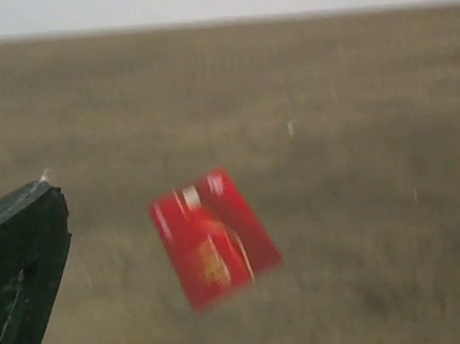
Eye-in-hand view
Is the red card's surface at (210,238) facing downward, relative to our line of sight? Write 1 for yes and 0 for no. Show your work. Normal (right, down, forward): (-0.19, -0.68, -0.71)
Result: 0
